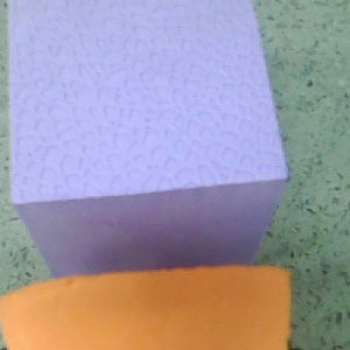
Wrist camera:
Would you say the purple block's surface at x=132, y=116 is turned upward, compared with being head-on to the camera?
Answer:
Yes
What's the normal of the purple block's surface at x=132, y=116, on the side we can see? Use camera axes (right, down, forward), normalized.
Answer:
(0.00, -0.49, -0.87)
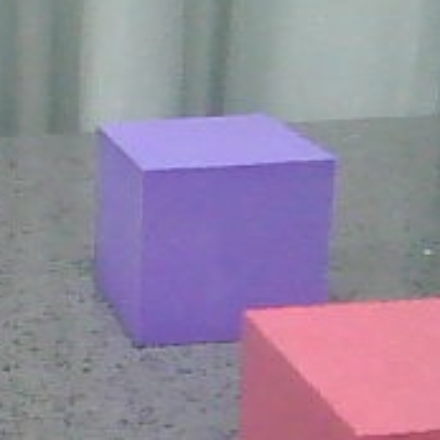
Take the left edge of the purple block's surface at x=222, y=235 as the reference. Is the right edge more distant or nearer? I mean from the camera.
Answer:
More distant
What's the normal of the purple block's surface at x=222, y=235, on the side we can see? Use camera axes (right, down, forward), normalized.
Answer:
(0.31, 0.32, -0.90)
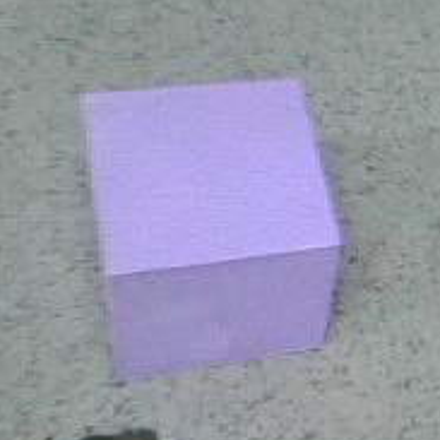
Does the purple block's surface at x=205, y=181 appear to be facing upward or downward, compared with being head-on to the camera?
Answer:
Up
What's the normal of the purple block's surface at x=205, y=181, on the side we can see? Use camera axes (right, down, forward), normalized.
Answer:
(0.00, -0.57, -0.82)
